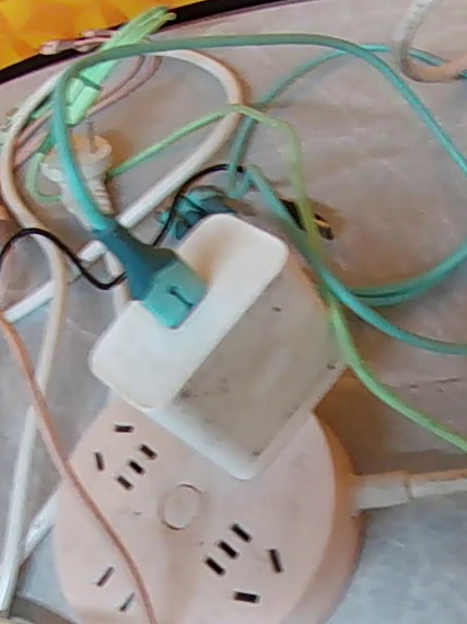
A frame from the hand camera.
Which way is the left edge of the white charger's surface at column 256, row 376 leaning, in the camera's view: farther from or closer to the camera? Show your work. Normal (right, down, forward): x=0.64, y=0.40, z=-0.65
Result: Closer
